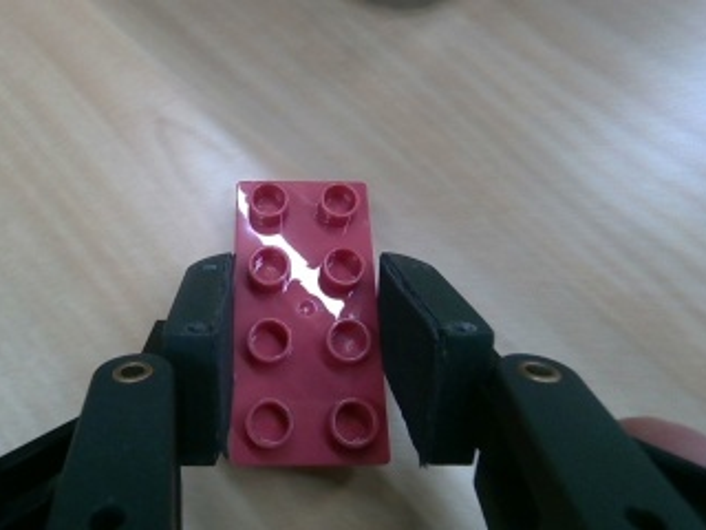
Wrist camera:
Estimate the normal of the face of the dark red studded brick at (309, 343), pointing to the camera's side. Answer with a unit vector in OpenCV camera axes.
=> (0.18, -0.38, -0.91)
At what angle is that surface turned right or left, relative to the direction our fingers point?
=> right by 1°
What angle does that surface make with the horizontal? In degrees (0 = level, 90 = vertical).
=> 2°
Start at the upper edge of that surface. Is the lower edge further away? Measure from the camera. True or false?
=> false
